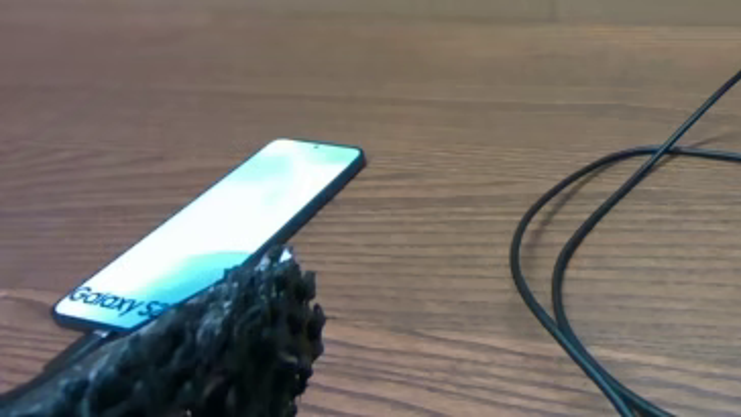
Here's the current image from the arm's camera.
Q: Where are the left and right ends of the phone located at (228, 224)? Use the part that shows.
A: (67, 334) and (352, 138)
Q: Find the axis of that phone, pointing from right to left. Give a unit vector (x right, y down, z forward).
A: (-0.66, 0.56, -0.50)
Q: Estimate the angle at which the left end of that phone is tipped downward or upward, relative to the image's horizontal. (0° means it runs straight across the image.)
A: 34 deg down
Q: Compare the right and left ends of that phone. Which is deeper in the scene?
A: right
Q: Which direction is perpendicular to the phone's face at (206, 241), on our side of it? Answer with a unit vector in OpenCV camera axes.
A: (-0.24, -0.79, -0.57)
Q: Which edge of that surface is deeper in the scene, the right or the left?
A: left
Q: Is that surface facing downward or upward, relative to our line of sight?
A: up
